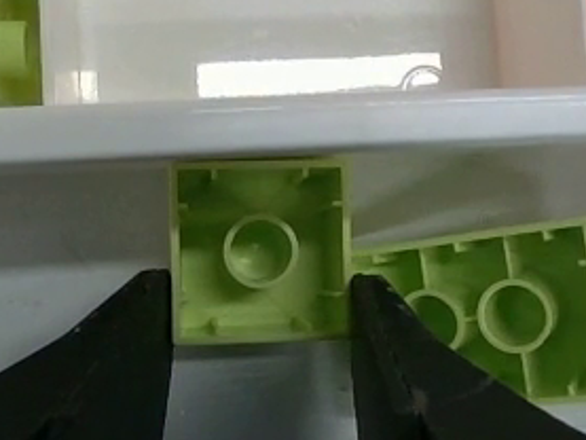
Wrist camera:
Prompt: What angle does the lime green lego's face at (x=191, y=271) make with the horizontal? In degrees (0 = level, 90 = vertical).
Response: 3°

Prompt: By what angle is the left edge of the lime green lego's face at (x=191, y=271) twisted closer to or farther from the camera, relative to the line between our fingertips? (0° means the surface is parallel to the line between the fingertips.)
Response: closer by 6°

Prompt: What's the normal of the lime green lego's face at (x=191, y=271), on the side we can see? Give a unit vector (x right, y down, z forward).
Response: x=0.08, y=-0.04, z=-1.00

